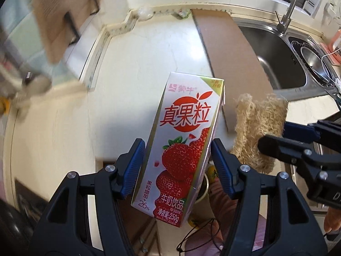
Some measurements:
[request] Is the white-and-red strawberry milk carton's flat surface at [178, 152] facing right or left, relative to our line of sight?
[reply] left
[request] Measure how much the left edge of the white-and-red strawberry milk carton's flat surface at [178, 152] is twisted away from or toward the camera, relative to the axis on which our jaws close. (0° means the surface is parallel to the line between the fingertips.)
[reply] away by 13°
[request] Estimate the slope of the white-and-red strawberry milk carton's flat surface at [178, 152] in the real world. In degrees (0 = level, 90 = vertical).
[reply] 12°
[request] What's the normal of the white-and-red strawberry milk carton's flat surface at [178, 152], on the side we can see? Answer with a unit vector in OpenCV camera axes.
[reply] (-0.26, -0.19, -0.95)
